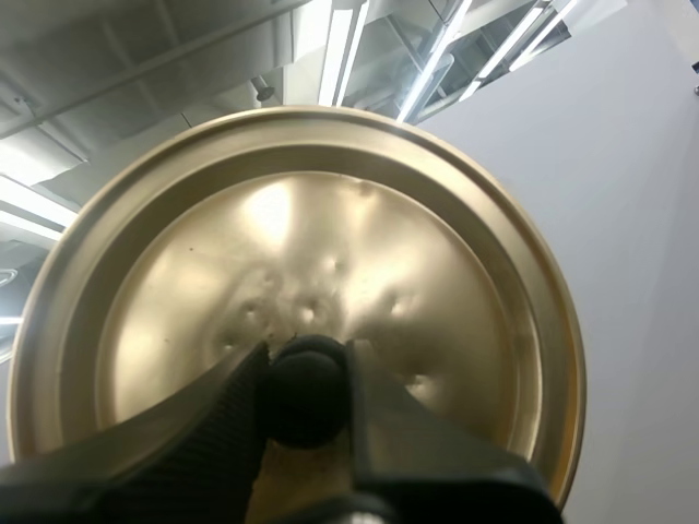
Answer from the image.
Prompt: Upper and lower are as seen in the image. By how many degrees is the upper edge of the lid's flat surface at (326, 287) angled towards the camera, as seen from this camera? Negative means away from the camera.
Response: -4

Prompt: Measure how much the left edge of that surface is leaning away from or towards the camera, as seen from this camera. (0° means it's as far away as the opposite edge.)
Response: 0°

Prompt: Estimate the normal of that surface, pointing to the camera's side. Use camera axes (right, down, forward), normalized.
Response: (0.06, -0.12, -0.99)

